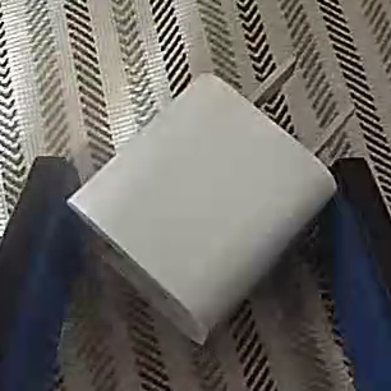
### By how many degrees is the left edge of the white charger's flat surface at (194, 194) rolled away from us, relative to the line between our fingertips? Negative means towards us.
-3

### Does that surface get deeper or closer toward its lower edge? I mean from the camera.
closer

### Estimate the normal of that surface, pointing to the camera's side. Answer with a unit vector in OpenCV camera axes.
(0.05, -0.26, -0.97)

